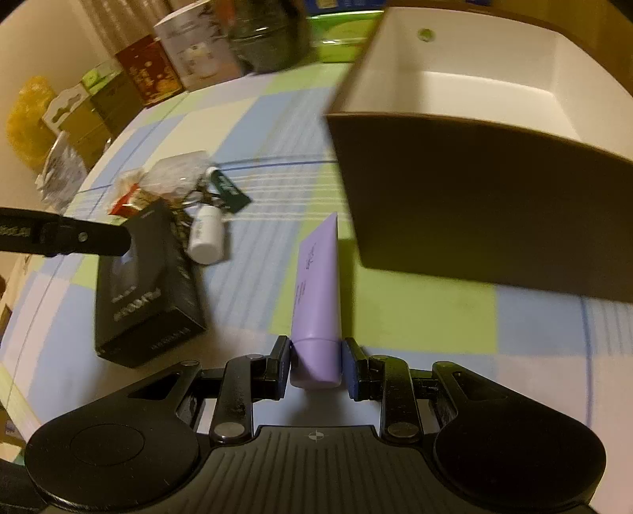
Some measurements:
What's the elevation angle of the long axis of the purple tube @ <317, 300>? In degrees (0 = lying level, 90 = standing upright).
6°.
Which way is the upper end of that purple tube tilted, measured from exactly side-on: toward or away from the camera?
Away from the camera.
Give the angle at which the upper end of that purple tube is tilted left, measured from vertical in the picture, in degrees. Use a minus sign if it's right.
0
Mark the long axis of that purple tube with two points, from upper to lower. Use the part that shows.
<316, 213> and <317, 387>
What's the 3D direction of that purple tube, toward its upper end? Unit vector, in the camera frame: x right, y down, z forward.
[0.00, -0.77, 0.64]
